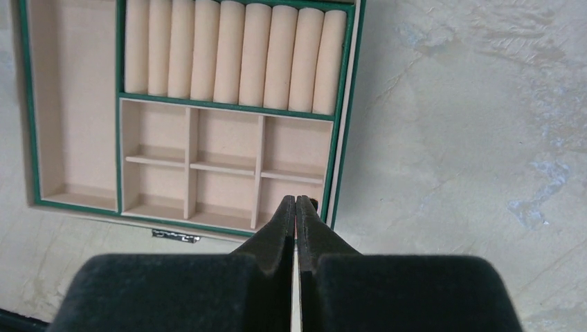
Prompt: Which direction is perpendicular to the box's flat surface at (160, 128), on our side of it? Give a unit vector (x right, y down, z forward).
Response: [-0.12, 0.20, -0.97]

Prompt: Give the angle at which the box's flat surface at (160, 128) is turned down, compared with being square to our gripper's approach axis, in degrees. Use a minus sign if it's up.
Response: -39

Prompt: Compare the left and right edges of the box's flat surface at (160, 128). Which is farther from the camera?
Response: Left.

